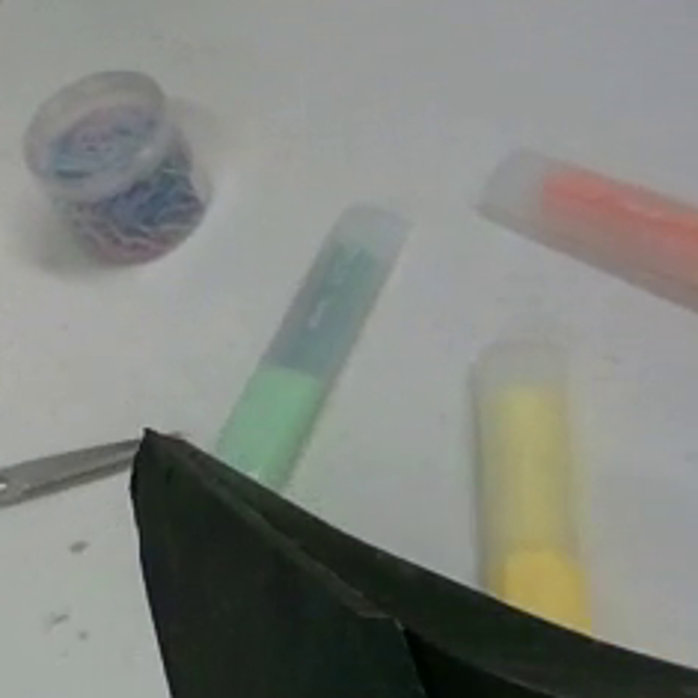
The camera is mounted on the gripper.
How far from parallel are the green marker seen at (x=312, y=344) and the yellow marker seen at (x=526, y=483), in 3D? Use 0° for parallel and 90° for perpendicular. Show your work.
Ends: lower (x=244, y=475); upper (x=381, y=209)
Axis, upper to lower (right, down, forward): [-0.38, 0.81, -0.46]
Other ends: upper (x=517, y=342); lower (x=534, y=629)
Other axis, lower to upper: [0.04, -0.79, 0.61]
Result: 22°.

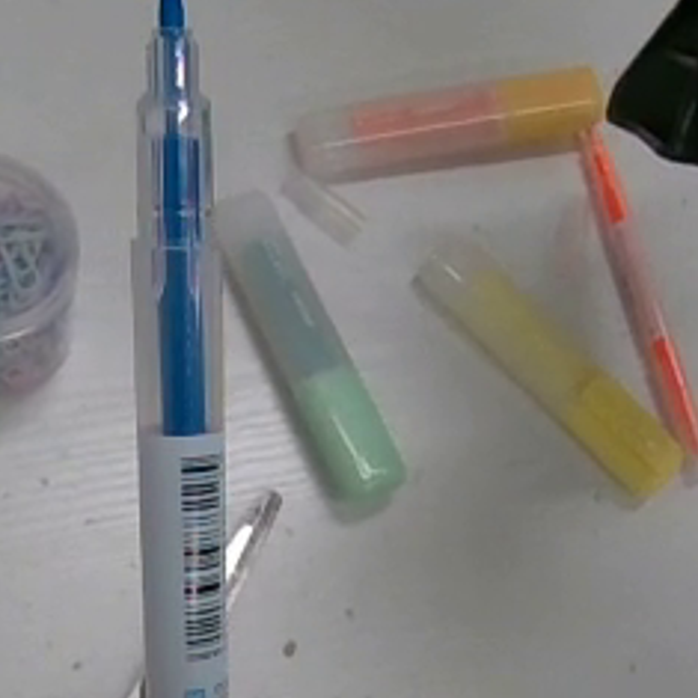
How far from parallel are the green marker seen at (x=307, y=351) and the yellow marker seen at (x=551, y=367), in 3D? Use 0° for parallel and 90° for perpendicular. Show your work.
Ends: lower (x=381, y=499); upper (x=228, y=197)
Axis, upper to lower (right, down, forward): [0.44, 0.84, -0.32]
Other ends: right (x=669, y=483); left (x=434, y=252)
Other axis, left to right: [0.71, 0.69, -0.17]
Result: 19°.

